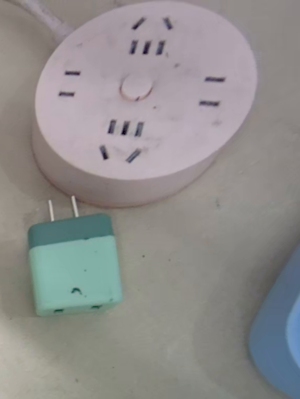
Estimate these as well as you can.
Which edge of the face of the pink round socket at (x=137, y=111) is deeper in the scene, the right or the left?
Right
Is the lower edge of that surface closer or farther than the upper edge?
Closer
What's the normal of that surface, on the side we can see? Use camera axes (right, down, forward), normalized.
x=0.25, y=-0.44, z=-0.86
